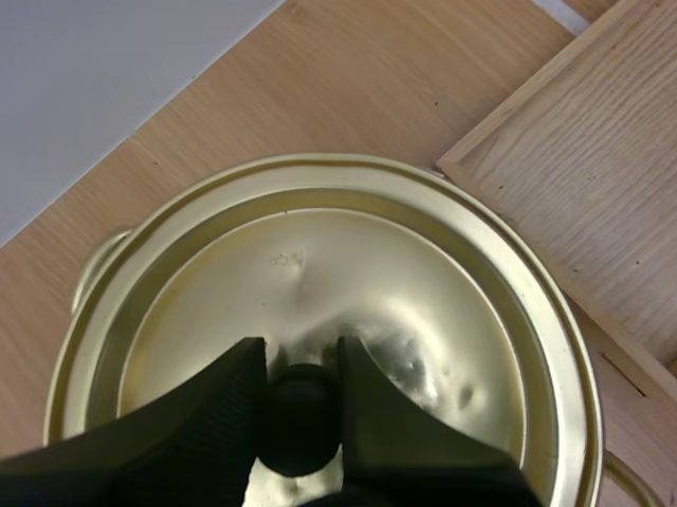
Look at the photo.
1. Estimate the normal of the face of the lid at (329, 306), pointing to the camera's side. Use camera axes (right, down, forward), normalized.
x=0.02, y=-0.06, z=-1.00
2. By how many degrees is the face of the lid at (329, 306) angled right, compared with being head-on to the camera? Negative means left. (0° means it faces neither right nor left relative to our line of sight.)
0
